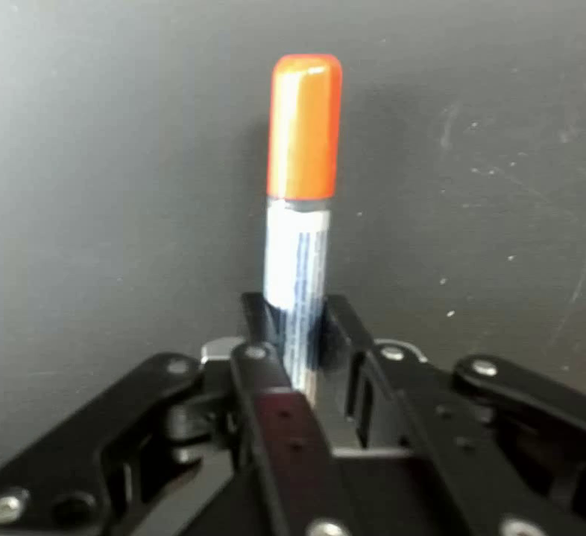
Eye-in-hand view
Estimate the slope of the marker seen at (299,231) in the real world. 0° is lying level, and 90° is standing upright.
0°
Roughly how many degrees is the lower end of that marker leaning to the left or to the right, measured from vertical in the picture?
left by 2°
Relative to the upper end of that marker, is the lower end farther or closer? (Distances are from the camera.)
farther
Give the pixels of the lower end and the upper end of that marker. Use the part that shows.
(294,400) and (304,54)
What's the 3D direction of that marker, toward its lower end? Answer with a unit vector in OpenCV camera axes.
(-0.03, 0.96, 0.28)
